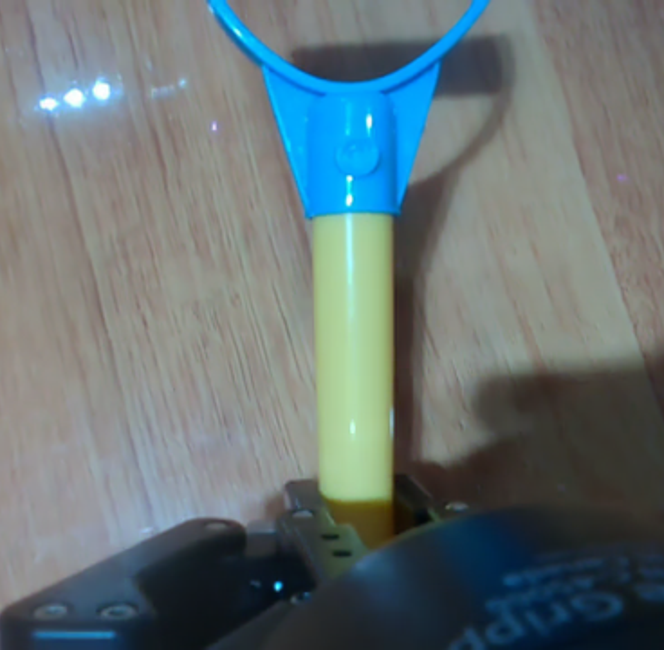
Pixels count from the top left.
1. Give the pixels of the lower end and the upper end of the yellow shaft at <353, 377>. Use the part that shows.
<357, 545> and <350, 213>
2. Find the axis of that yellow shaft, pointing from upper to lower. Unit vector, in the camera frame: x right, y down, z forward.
[0.02, 1.00, -0.02]
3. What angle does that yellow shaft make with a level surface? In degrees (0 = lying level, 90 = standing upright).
12°
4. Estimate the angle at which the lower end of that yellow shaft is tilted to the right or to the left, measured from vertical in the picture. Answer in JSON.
{"direction": "right", "degrees": 1}
